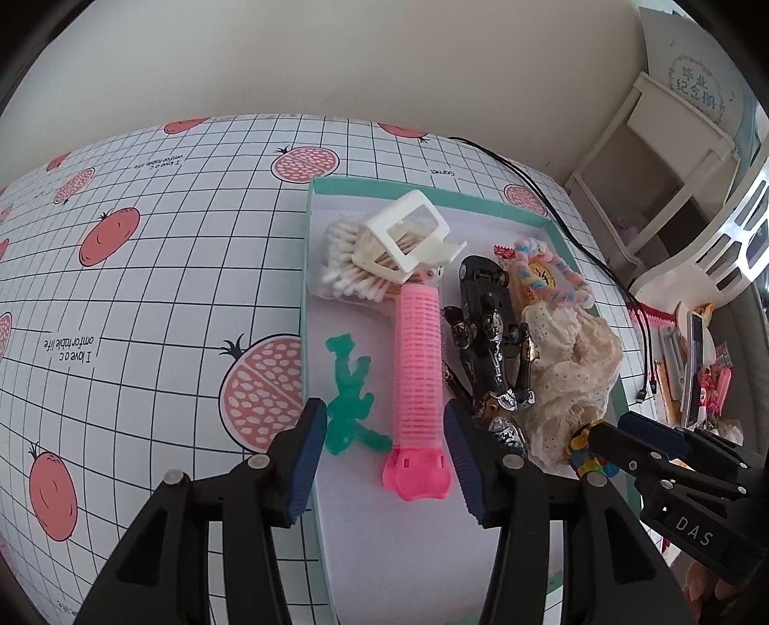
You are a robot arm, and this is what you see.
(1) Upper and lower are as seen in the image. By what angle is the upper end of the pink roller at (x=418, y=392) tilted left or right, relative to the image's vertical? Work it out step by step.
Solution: Ends: upper (x=416, y=283); lower (x=417, y=501)
Result: 0 deg.
